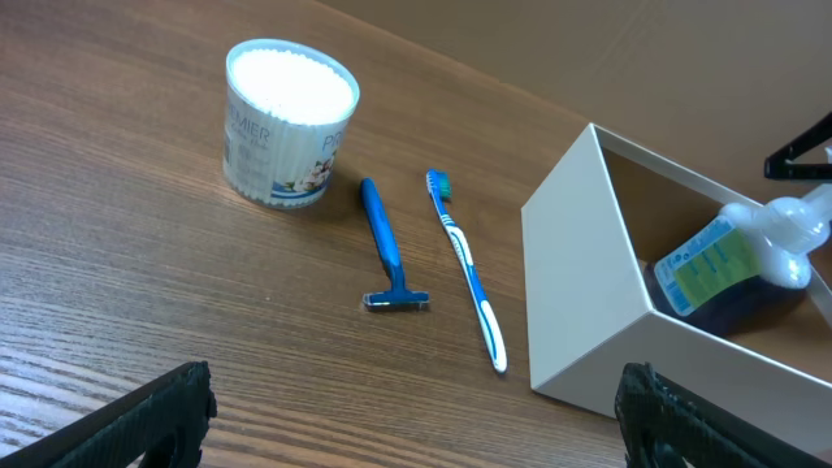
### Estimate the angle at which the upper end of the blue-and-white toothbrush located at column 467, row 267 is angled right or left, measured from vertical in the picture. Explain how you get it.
Ends: upper column 429, row 169; lower column 507, row 371
Result: 21° left

